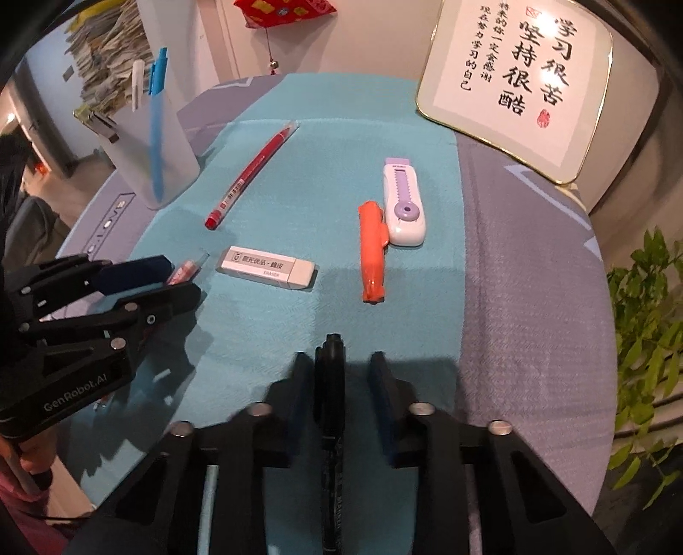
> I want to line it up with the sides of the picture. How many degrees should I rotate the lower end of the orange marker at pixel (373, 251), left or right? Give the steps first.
Ends: lower (374, 302); upper (371, 201)
Result: Turn it left by 2°
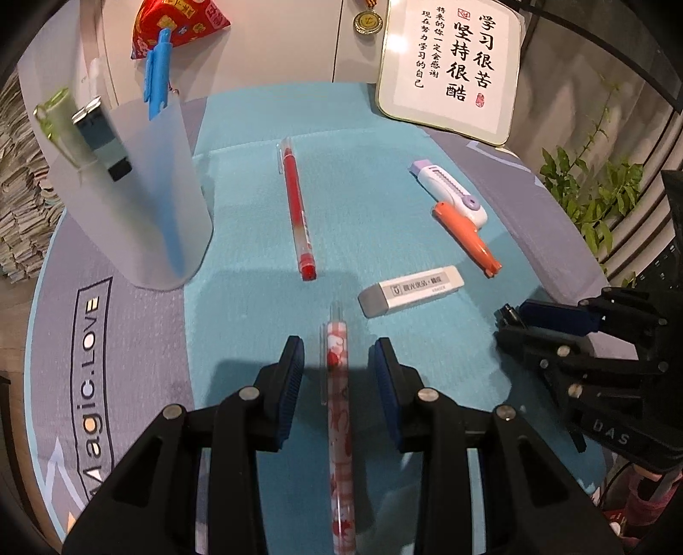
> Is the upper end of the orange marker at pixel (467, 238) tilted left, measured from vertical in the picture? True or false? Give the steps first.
Ends: upper (437, 203); lower (496, 274)
Result: True
